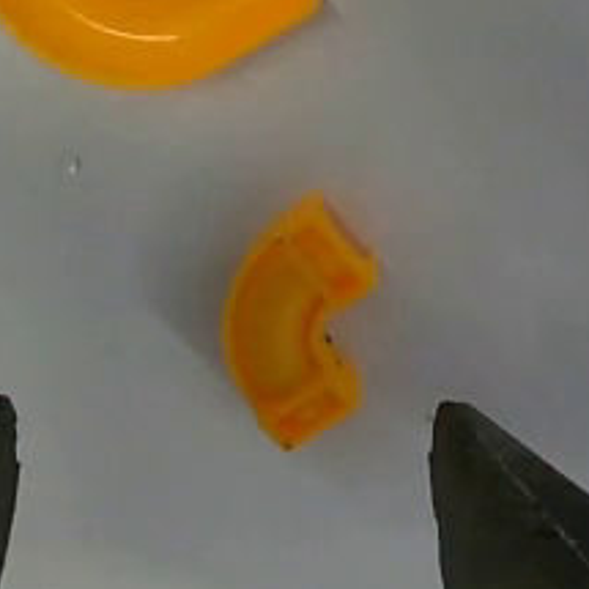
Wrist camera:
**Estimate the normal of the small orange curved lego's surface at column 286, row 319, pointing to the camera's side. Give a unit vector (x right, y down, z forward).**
[0.00, 0.45, -0.89]

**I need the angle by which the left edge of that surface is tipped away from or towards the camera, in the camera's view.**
0 degrees

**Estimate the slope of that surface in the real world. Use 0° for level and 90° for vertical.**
5 degrees

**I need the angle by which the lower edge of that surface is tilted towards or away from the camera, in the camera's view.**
away from the camera by 28 degrees

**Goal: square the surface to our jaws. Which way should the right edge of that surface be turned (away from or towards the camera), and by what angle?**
turn it away from the camera by 1 degree

